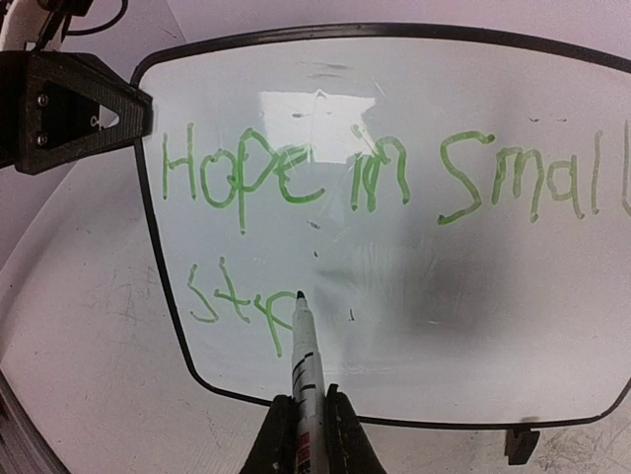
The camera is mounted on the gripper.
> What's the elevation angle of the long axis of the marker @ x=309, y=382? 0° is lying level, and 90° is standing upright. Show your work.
Ends: upper x=304, y=291; lower x=314, y=473
Axis, lower to upper (right, down, forward): (-0.06, -0.36, 0.93)
Up: (-0.21, -0.55, -0.81)
Result: 33 deg
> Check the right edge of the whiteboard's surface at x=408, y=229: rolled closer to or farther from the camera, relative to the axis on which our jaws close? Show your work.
Normal (right, down, forward): (-0.25, 0.37, -0.90)
Line between the fingertips: (1.00, -0.01, 0.02)
Result: closer to the camera
